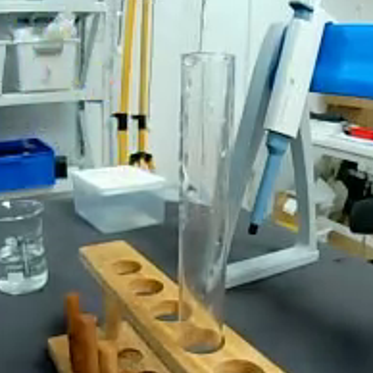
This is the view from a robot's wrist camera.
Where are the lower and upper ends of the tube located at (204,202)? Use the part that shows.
(199,352) and (208,52)

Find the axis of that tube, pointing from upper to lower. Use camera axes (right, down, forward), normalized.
[-0.01, 0.96, 0.27]

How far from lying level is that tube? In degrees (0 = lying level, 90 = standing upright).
88°

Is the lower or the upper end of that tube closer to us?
upper

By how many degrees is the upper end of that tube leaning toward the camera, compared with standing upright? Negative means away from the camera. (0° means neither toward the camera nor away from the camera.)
2

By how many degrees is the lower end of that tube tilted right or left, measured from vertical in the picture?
left by 2°

